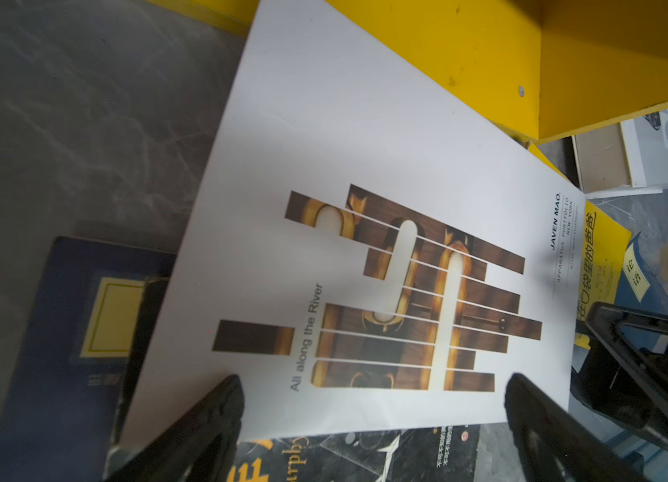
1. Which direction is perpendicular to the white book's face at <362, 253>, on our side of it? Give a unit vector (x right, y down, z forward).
[0.38, 0.00, -0.92]
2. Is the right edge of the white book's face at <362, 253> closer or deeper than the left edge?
deeper
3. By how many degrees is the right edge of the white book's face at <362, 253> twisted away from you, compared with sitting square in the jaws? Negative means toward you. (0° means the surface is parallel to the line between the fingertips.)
31
